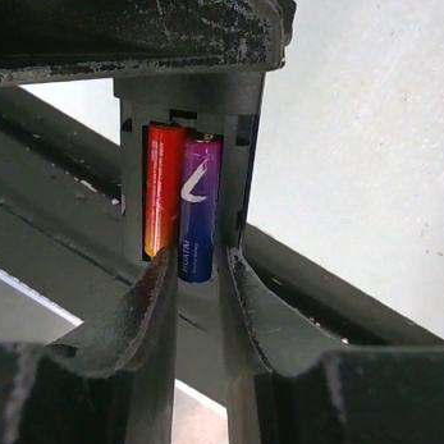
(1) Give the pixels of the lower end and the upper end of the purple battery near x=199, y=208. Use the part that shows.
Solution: x=194, y=282 and x=203, y=135
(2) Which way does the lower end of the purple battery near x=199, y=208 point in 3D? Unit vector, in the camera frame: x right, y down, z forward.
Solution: [-0.07, 0.91, 0.40]
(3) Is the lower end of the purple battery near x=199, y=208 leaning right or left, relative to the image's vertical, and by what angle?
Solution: left by 3°
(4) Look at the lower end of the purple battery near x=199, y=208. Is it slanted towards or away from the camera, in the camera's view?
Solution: away from the camera
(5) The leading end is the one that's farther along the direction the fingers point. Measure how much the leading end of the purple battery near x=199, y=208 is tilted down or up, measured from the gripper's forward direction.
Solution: up by 60°
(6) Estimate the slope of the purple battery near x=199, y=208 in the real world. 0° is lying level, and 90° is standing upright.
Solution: 1°
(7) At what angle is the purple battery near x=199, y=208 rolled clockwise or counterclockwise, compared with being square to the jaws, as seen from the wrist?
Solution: clockwise by 4°
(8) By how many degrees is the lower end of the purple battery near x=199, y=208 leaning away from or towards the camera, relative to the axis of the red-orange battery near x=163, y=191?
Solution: towards the camera by 4°
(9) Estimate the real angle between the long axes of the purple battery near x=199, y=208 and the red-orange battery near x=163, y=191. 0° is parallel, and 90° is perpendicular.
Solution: 4°
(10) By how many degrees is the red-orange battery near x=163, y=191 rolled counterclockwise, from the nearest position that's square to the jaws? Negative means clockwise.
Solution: -6
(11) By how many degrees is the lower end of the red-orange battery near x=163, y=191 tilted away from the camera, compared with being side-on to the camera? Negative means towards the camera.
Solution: 25
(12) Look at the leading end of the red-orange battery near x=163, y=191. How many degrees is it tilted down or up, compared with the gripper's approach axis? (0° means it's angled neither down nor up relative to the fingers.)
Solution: up by 65°
